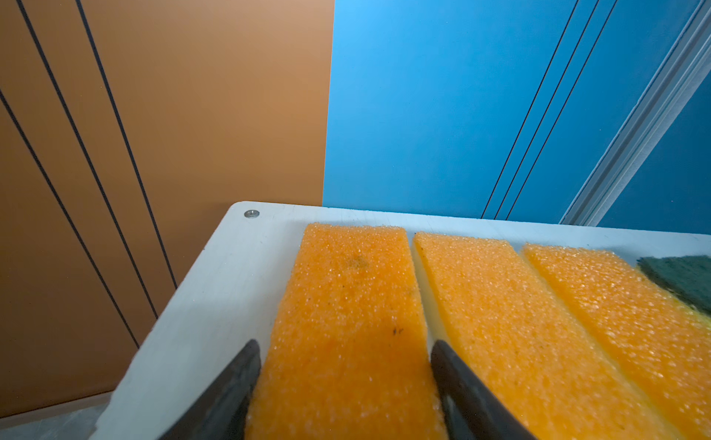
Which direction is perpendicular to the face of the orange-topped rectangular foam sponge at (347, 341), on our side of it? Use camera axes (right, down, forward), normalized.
(0.08, -0.86, -0.50)
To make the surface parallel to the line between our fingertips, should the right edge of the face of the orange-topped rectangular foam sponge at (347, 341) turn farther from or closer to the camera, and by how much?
Turn it closer to the camera by 4 deg.
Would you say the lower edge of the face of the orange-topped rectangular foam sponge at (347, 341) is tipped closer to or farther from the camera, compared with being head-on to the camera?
Closer.
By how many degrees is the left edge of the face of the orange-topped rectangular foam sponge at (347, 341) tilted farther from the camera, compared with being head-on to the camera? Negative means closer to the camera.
-5
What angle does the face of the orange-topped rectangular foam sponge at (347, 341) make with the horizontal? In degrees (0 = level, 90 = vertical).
4 deg.
